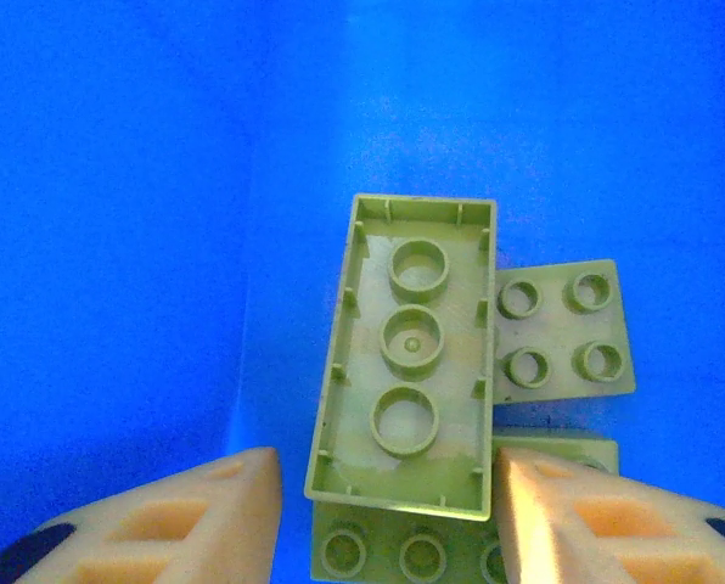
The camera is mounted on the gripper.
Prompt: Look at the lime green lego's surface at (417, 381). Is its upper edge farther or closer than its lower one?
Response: Farther

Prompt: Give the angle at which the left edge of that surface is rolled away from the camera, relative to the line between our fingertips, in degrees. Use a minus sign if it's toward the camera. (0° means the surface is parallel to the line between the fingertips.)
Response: 5

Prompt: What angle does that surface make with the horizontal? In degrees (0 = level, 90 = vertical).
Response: 12°

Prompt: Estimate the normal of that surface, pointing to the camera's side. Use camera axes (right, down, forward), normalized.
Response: x=-0.13, y=-0.37, z=-0.92

